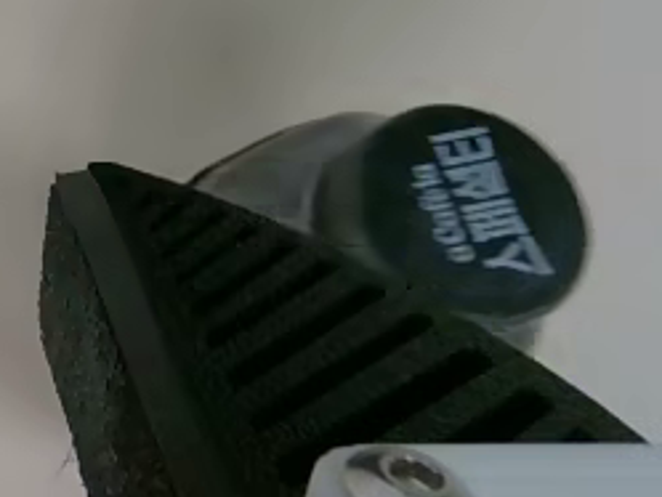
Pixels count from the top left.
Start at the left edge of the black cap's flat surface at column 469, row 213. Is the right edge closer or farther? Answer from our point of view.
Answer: Farther.
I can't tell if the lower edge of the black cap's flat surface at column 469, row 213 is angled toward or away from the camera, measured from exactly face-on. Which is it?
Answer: Toward.
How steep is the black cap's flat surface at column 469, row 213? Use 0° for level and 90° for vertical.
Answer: 5°.
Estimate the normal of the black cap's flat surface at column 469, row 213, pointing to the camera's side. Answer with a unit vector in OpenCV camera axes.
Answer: [0.32, -0.25, -0.92]
